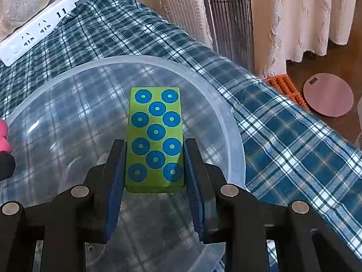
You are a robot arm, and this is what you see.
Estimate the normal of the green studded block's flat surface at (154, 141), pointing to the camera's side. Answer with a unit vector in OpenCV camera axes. (0.06, -0.43, -0.90)
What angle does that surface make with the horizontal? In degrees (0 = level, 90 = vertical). 18°
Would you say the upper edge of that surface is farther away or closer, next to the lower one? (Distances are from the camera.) farther away
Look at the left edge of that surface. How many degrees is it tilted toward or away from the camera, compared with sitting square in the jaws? away by 2°
